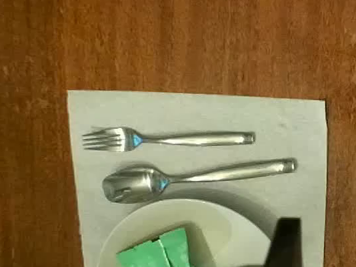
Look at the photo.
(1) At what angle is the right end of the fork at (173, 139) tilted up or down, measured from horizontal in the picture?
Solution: 0°.
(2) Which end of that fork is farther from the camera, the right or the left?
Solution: The left end.
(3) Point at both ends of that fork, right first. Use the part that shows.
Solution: (255, 139) and (82, 139)
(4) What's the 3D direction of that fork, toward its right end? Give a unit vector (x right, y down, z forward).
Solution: x=0.93, y=-0.02, z=-0.37
